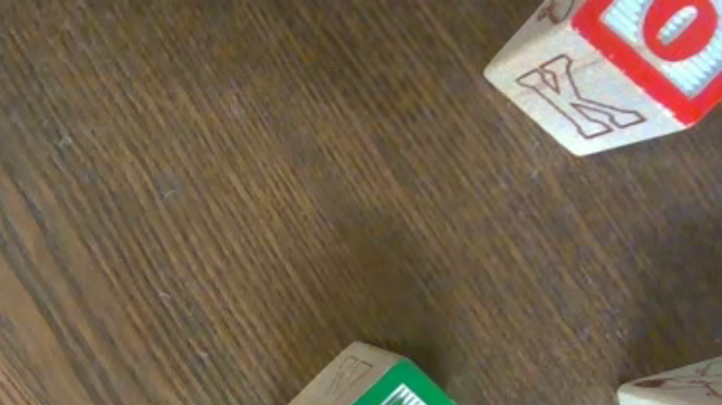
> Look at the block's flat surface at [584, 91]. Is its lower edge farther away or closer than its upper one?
Farther away.
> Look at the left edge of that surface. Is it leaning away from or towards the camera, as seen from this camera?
Away.
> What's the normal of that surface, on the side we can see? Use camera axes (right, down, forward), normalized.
[-0.62, 0.73, -0.27]
